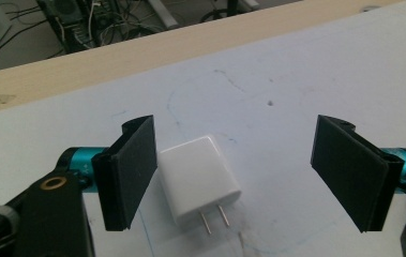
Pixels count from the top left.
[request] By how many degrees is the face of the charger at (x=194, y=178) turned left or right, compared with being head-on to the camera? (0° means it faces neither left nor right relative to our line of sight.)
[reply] left by 2 degrees
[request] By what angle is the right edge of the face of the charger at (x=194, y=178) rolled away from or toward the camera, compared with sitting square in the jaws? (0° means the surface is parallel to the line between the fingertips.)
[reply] away by 3 degrees
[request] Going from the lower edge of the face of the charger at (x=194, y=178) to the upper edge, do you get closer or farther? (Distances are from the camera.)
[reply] farther
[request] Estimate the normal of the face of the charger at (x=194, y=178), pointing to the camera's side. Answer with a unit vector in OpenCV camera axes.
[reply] (0.01, -0.54, -0.84)
